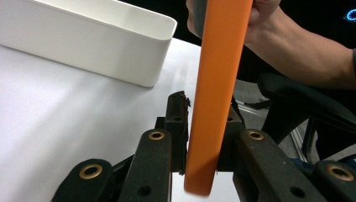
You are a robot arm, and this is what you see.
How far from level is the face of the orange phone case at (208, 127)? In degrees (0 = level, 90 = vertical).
70 deg
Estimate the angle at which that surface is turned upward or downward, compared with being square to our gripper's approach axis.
down by 2 deg
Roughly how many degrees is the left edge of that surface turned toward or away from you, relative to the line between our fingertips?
away by 7 deg
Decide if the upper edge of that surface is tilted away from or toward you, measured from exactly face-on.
toward
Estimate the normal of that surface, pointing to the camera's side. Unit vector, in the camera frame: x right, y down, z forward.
[-0.11, 0.33, -0.94]
